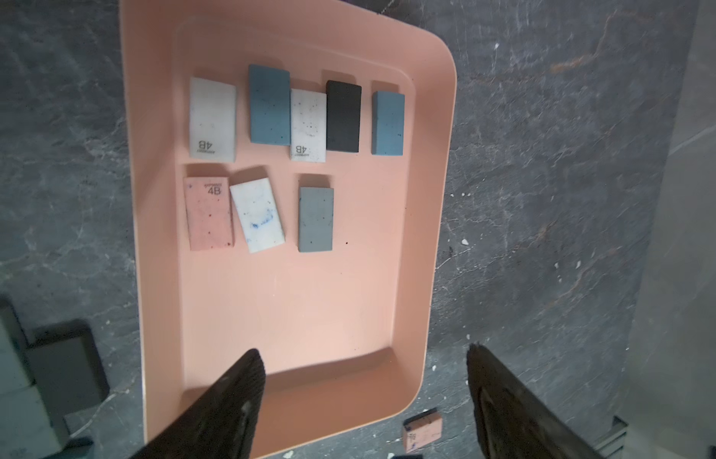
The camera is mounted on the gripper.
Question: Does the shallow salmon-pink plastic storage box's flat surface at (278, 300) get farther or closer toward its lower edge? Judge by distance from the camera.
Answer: farther

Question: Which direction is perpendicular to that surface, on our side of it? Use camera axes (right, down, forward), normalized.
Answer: (0.34, 0.21, -0.92)

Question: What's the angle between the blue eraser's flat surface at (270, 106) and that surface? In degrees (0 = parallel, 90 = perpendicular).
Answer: 1°

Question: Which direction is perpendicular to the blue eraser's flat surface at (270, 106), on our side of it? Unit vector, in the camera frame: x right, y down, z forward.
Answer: (0.34, 0.22, -0.92)

